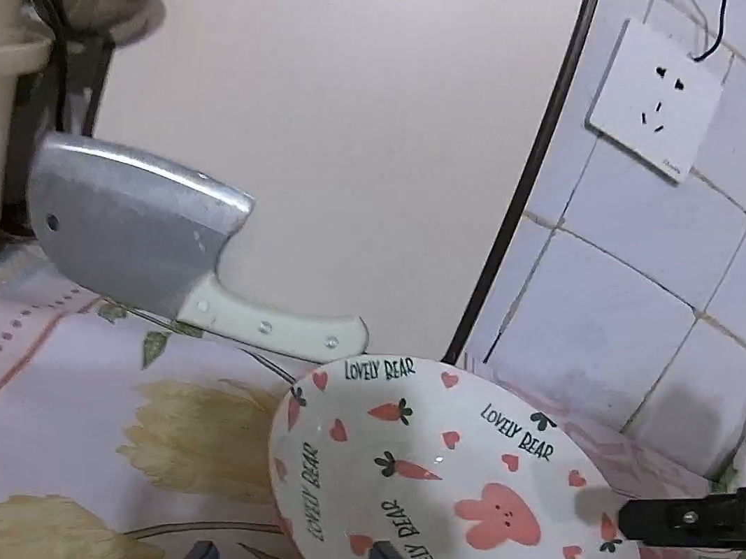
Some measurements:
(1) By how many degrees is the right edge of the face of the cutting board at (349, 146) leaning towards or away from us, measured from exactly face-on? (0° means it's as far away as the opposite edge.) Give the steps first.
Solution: Normal (right, down, forward): x=-0.01, y=0.22, z=-0.97
Result: Towards by 3 deg.
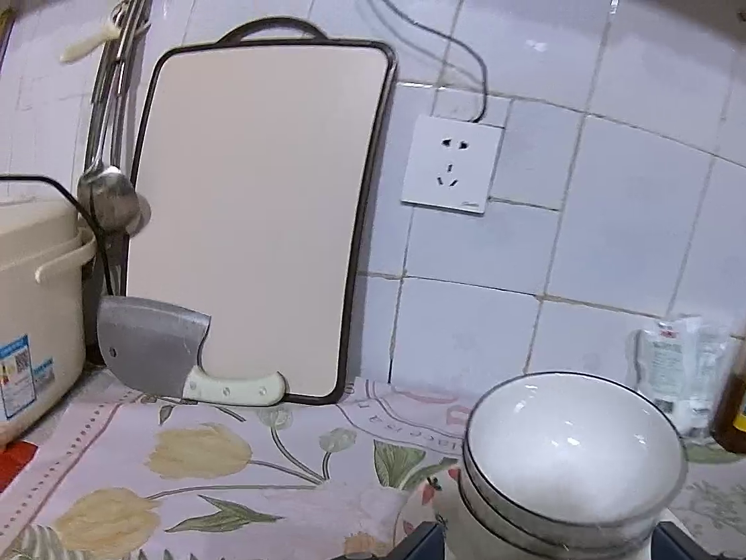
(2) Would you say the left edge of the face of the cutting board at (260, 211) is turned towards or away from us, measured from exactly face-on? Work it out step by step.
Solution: Normal (right, down, forward): x=-0.13, y=0.09, z=-0.99
Result: Away.
